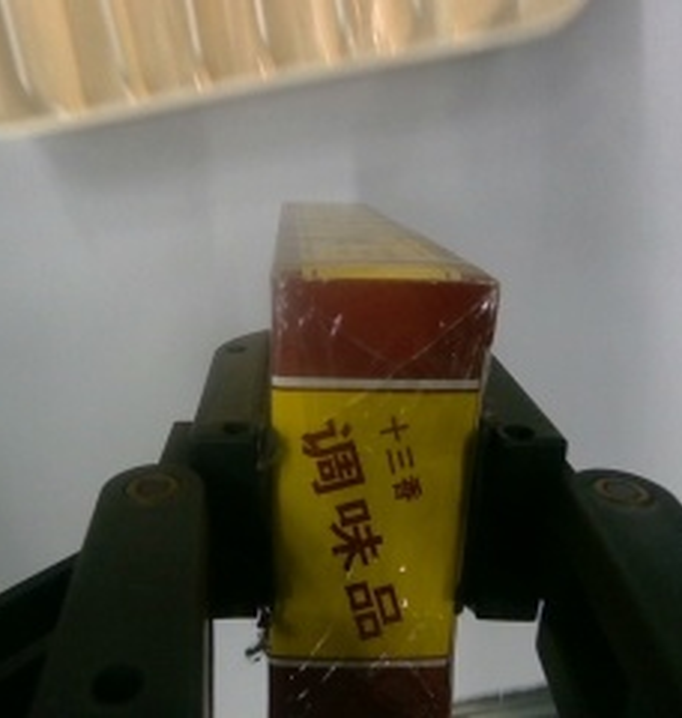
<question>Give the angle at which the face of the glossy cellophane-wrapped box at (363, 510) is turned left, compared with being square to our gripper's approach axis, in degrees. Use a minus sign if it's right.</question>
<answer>0</answer>
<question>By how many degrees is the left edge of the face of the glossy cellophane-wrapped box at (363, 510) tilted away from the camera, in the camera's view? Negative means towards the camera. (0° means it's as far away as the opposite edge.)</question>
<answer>-7</answer>
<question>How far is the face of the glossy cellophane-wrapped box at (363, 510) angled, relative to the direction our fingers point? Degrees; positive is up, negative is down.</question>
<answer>7</answer>
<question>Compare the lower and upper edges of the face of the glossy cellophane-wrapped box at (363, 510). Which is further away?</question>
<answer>lower</answer>
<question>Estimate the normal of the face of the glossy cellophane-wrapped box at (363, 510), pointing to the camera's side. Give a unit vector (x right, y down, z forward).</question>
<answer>[0.09, 0.19, -0.98]</answer>
